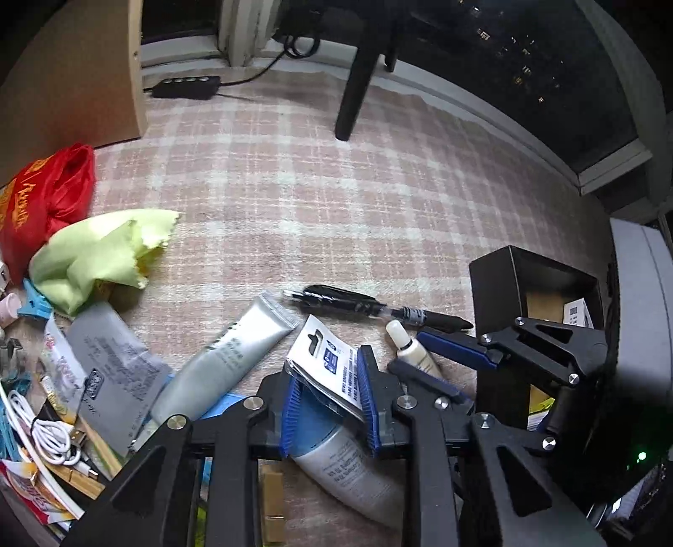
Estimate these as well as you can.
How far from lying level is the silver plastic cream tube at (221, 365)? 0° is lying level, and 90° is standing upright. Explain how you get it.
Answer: Ends: right (286, 305); left (157, 423)
Axis, left to right (right, down, forward): [0.61, -0.56, 0.57]
Up: [0.31, -0.26, -0.91]
Result: 10°
